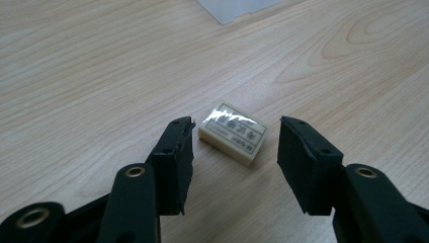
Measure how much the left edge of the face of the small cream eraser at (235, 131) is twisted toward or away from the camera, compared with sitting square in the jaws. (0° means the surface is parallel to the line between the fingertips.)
7 degrees toward the camera

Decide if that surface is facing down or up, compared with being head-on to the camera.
up

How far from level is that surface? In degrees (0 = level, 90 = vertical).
7 degrees

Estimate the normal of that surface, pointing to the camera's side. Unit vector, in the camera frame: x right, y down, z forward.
[0.12, -0.36, -0.92]

